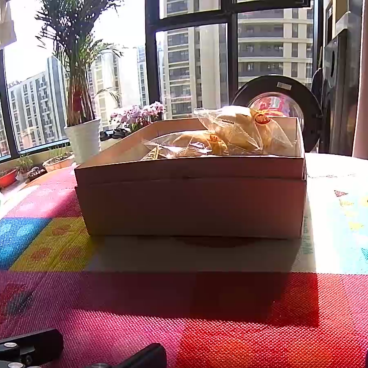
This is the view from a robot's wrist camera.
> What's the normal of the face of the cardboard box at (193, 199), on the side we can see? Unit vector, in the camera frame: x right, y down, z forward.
x=-0.33, y=0.40, z=-0.85
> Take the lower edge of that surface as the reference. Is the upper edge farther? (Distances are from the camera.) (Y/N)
N
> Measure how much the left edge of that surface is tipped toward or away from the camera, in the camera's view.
Away by 20°.
